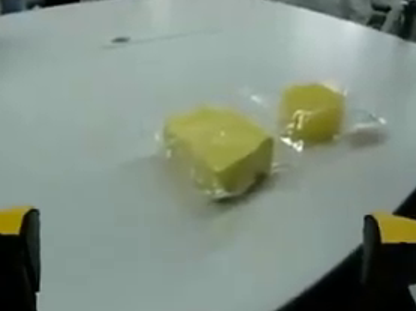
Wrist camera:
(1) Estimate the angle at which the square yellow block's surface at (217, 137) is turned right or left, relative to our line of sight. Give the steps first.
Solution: Normal (right, down, forward): x=0.04, y=-0.76, z=-0.65
Result: 5° right.
